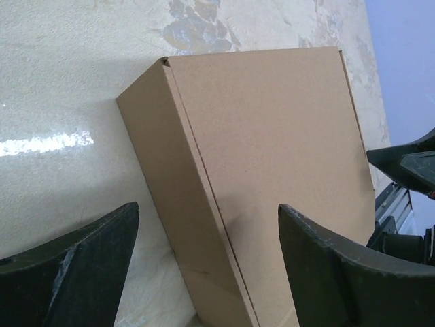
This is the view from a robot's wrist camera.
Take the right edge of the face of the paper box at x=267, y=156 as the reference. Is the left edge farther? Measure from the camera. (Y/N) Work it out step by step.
Normal (right, down, forward): (0.68, -0.11, -0.73)
Result: N

